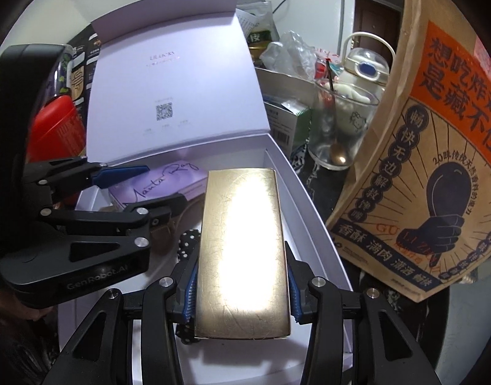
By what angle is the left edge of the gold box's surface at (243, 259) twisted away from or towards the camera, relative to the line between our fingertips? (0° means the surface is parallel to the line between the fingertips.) Away by 2°
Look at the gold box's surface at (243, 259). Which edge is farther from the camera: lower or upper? Upper
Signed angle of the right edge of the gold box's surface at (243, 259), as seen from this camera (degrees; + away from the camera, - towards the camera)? -2
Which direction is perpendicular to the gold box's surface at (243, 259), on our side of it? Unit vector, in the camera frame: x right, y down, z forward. x=-0.02, y=-0.57, z=-0.82
